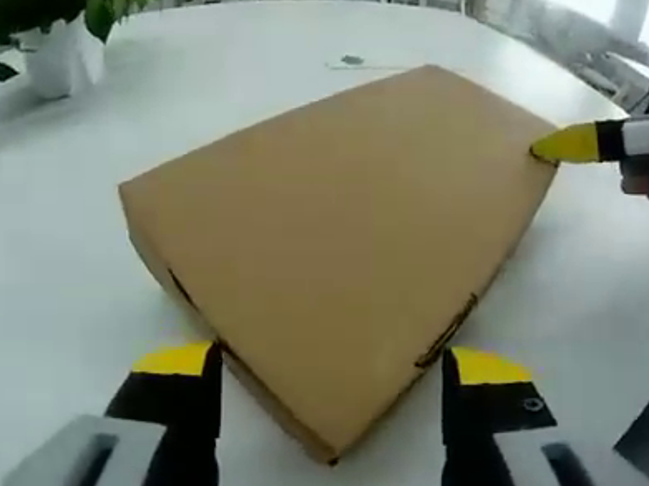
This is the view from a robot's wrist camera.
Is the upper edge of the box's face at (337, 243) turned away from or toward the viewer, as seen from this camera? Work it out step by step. Normal (right, down, forward): x=0.08, y=-0.62, z=-0.78
Result: away
